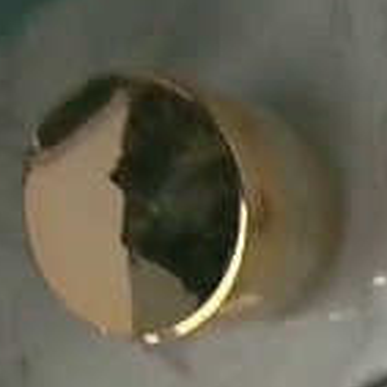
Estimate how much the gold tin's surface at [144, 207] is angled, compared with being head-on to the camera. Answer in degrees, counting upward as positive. 2
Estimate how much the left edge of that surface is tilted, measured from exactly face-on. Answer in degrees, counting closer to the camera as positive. -33
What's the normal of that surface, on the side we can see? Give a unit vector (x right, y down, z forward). x=-0.52, y=-0.05, z=-0.86
